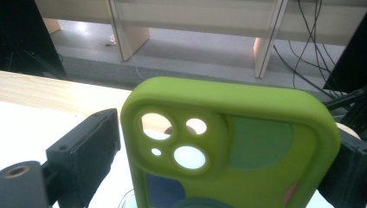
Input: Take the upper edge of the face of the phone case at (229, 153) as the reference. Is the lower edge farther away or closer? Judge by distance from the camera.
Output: Farther away.
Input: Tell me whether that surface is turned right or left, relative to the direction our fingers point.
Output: Left.
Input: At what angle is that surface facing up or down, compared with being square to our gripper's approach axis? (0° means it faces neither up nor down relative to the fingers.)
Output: Down by 11 degrees.
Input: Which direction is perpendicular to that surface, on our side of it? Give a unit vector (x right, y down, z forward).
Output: x=-0.16, y=0.47, z=-0.87
